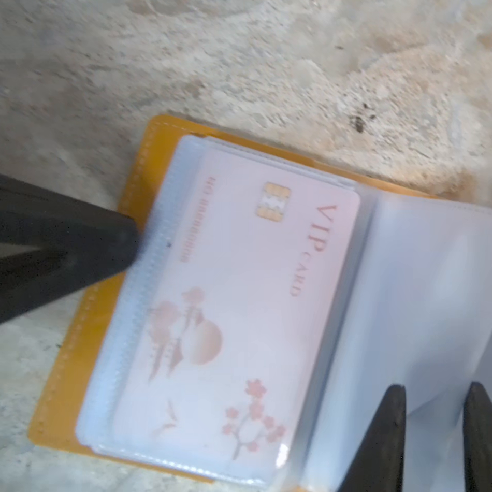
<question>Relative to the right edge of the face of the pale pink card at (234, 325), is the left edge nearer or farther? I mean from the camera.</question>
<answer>farther</answer>
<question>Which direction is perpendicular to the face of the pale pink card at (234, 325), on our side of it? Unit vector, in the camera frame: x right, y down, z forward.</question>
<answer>x=-0.33, y=0.02, z=-0.94</answer>
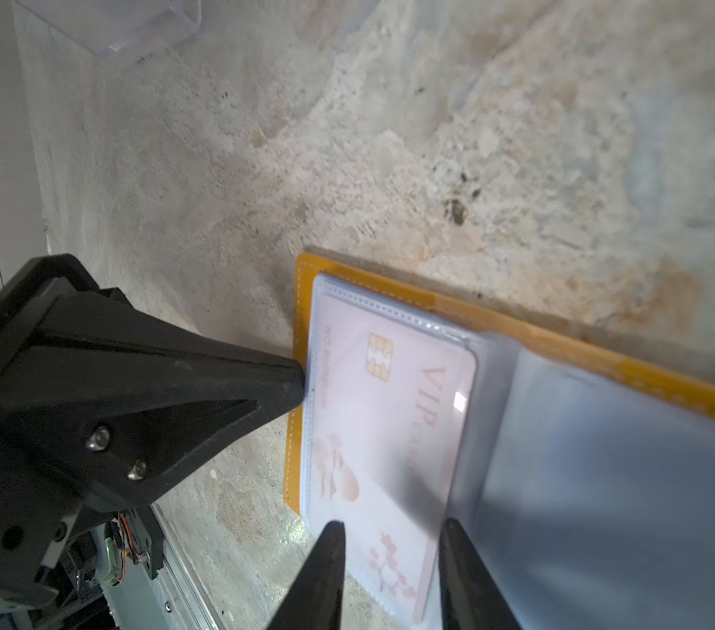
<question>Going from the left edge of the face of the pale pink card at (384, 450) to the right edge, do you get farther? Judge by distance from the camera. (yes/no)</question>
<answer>no</answer>
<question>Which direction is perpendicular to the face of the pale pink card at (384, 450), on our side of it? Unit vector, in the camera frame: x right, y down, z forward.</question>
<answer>x=-0.69, y=0.14, z=-0.71</answer>
